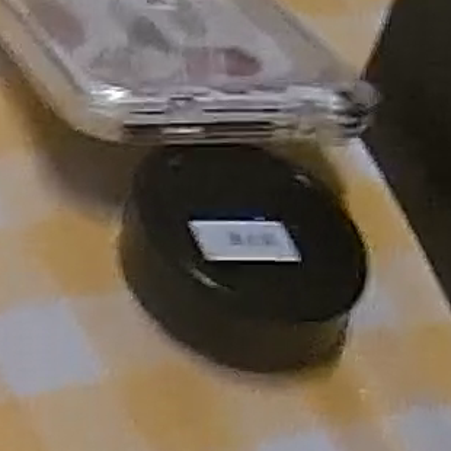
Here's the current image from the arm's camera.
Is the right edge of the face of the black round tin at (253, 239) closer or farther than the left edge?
Farther
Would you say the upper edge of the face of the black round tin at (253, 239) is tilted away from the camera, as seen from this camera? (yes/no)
Yes
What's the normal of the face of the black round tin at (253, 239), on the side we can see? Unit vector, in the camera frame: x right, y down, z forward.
[0.33, -0.63, -0.71]
